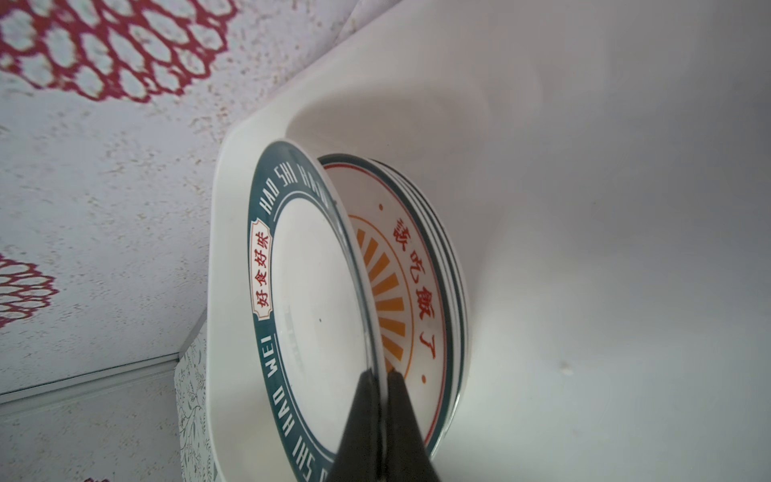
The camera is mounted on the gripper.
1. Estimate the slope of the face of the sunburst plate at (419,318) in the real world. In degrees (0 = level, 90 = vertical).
3°
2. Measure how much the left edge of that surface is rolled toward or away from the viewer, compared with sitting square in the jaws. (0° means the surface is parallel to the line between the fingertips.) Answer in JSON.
{"direction": "away", "degrees": 39}
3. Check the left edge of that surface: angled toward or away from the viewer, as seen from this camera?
Away
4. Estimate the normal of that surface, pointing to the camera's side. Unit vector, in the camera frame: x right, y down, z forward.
x=-0.62, y=-0.01, z=-0.78
